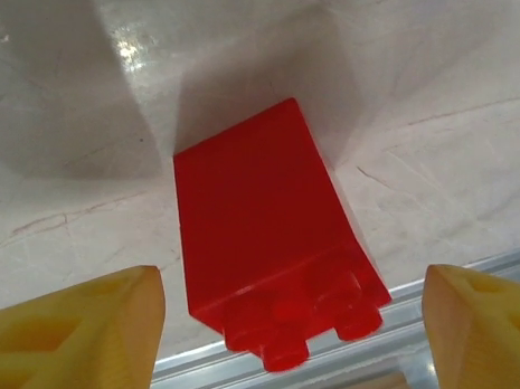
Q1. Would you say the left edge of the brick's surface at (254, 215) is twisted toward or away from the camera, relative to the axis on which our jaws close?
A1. Away.

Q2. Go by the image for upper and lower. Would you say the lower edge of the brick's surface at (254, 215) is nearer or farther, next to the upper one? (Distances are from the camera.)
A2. Nearer.

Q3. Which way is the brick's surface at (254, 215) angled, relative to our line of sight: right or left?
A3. Left.

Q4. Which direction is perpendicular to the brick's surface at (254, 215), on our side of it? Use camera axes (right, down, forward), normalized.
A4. x=-0.40, y=-0.50, z=-0.77

